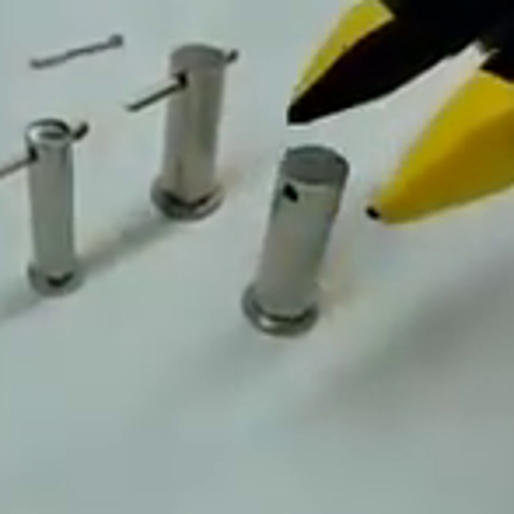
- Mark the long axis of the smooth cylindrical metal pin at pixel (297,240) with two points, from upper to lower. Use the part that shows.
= (319,146) and (273,334)
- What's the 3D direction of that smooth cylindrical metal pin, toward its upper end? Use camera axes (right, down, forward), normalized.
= x=0.14, y=-0.71, z=-0.69
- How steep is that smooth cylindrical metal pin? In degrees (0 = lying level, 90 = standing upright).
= 87 deg.
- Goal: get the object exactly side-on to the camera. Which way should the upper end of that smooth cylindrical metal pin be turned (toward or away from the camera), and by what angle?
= Turn it away from the camera by 42 deg.
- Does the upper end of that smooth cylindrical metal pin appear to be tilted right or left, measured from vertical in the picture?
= Right.
